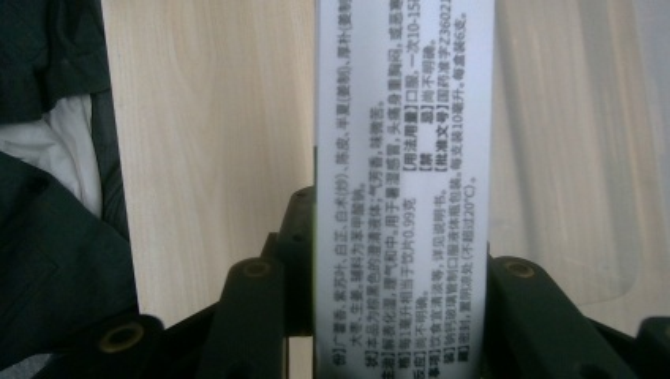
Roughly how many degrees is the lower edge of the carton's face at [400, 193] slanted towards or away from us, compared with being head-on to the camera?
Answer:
5 deg away
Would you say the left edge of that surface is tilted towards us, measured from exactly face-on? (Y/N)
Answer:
Y
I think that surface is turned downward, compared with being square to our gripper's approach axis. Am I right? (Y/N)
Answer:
N
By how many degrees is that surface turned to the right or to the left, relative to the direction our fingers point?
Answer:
5 deg right
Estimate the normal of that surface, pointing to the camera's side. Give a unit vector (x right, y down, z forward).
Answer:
x=0.10, y=0.08, z=-0.99
